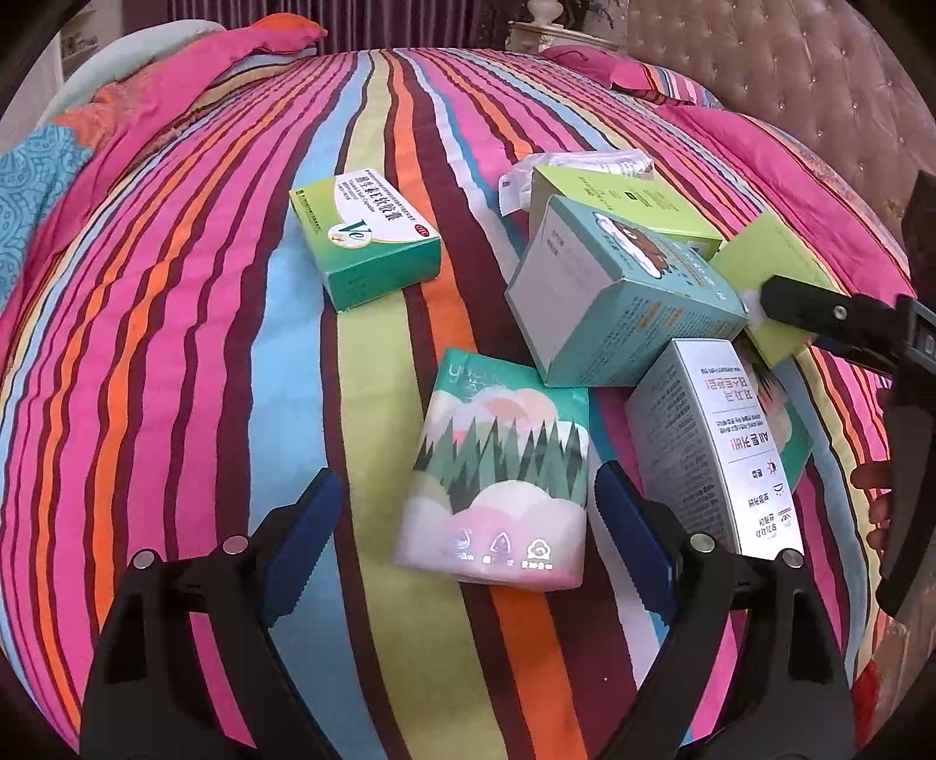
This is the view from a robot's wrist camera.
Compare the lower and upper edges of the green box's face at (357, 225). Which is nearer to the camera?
Lower.
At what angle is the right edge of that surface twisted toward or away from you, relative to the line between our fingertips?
Away by 5°.
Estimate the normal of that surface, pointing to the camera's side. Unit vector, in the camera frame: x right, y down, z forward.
x=0.11, y=-0.49, z=-0.86
